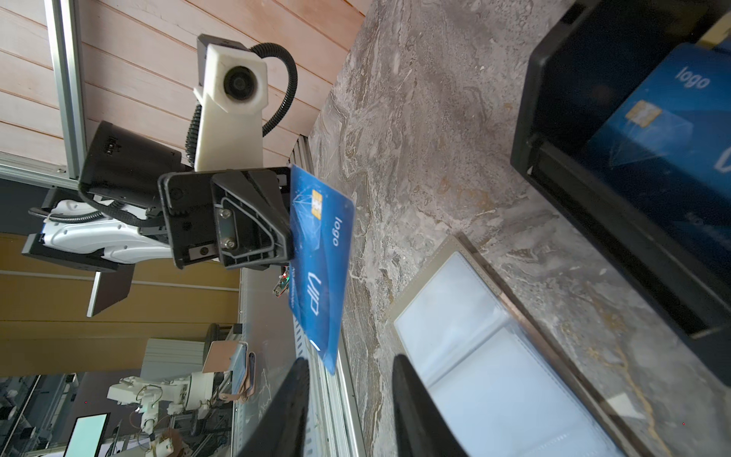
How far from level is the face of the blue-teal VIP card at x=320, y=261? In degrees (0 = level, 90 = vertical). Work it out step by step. Normal (right, down, forward): [-0.77, 0.16, -0.62]
Up: [-0.80, -0.19, -0.57]
Result: 20°
